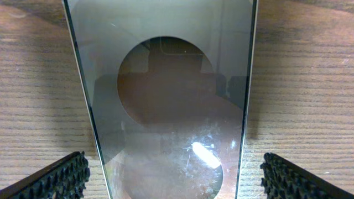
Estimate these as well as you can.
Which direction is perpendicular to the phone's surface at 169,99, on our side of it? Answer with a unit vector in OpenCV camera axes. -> x=0.05, y=0.34, z=-0.94
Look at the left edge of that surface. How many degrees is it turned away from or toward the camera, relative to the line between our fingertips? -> Toward the camera by 3 deg.
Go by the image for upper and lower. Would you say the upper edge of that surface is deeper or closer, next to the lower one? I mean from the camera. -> Closer.
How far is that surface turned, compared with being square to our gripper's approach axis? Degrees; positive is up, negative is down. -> 6
